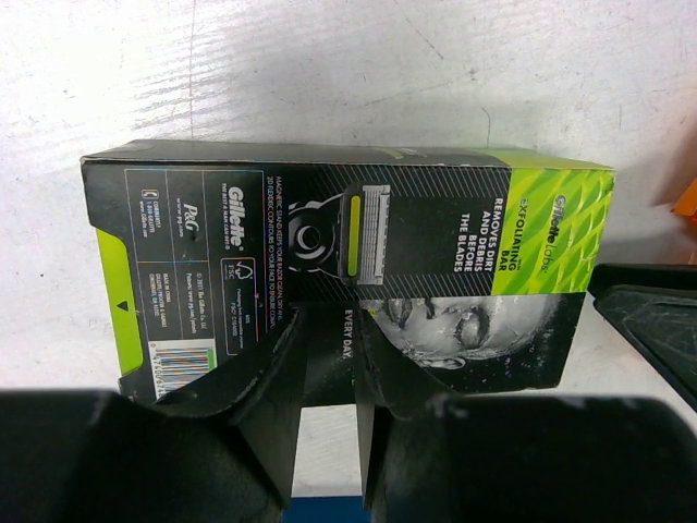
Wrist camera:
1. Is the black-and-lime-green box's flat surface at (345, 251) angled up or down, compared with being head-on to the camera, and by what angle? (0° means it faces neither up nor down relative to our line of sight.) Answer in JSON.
{"direction": "down", "degrees": 19}
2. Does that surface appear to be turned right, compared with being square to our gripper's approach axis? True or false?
true
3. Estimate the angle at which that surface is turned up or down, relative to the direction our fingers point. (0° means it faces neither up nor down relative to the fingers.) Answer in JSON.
{"direction": "up", "degrees": 30}
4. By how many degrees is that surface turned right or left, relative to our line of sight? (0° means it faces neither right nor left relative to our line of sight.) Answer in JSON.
{"direction": "right", "degrees": 10}
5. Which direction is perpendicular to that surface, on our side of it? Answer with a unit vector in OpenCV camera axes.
[0.18, 0.34, -0.92]
